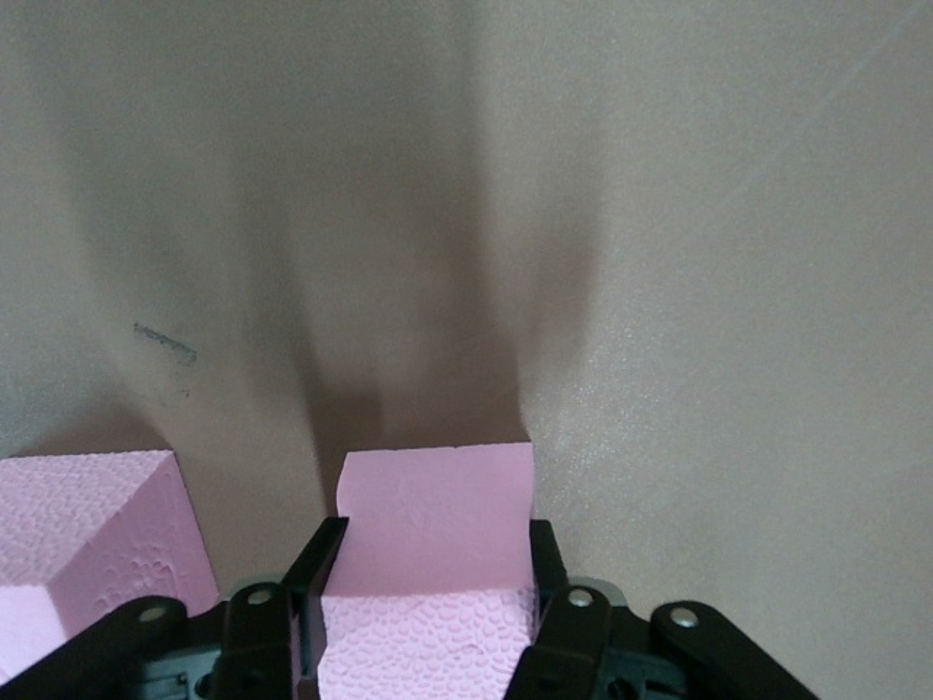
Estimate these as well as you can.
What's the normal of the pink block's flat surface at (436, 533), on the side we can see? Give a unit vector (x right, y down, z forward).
[-0.10, -0.90, -0.43]
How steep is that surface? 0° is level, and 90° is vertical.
86 deg.
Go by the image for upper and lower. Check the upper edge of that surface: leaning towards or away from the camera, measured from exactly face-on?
Away.
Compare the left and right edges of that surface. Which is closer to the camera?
The right edge.
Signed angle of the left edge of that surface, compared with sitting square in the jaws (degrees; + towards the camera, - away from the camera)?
-5
